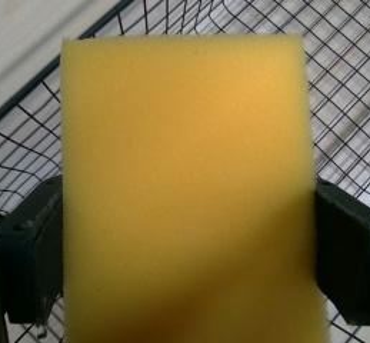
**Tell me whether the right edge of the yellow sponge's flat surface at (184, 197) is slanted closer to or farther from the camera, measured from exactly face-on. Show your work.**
Normal (right, down, forward): (0.14, -0.03, -0.99)
Result: farther from the camera

